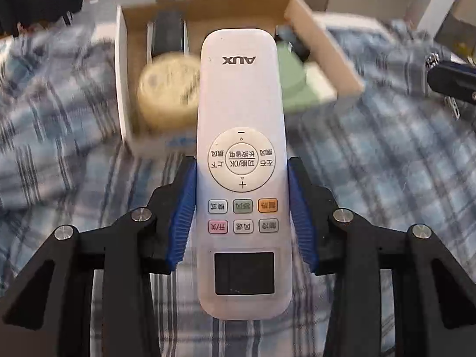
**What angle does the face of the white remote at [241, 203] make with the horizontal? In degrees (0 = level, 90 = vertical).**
17 deg

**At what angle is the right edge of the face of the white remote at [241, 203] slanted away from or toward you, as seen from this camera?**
0 deg

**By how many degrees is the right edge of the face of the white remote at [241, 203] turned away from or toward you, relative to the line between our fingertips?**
1 deg toward

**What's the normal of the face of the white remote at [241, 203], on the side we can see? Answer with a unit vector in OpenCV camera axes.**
(-0.01, -0.13, -0.99)

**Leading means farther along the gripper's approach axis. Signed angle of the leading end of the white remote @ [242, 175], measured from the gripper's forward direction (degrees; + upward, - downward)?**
49

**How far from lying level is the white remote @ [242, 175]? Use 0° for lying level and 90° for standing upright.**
15 deg

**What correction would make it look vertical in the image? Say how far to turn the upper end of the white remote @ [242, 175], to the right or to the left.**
0 deg

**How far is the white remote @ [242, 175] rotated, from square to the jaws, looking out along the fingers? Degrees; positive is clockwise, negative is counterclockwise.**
0

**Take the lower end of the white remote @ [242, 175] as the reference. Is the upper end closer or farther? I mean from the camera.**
farther

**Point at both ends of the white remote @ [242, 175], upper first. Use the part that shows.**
[241, 29] and [243, 319]

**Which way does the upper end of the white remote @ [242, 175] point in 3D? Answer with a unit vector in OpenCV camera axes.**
(0.00, -0.99, 0.14)

